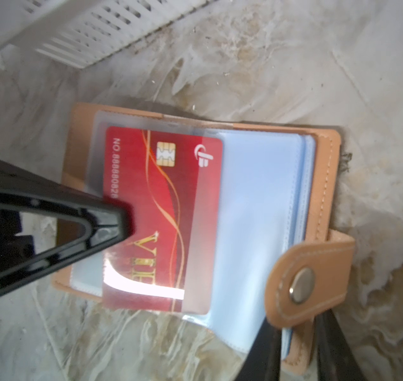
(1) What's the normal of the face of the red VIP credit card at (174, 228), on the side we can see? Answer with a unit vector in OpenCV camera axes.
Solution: (-0.51, 0.02, -0.86)
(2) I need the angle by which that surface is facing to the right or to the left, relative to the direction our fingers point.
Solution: 6° left
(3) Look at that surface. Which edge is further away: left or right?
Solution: Left
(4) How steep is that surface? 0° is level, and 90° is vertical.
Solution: 14°
